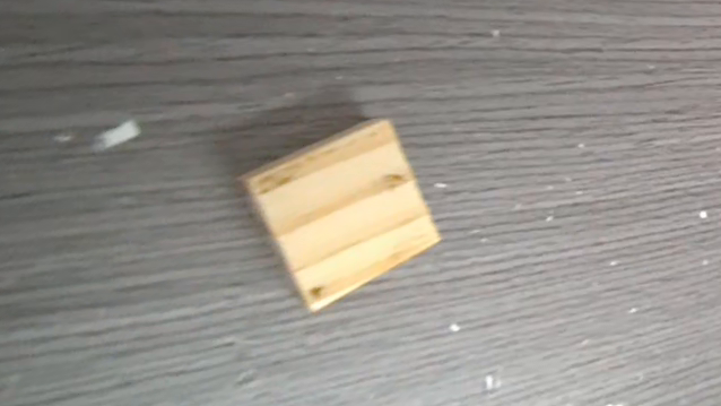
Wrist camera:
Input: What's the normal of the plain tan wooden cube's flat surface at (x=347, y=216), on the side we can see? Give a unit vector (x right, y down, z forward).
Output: [0.26, 0.05, -0.96]
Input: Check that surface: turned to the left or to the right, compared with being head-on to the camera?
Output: right
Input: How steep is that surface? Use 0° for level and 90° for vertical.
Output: 0°
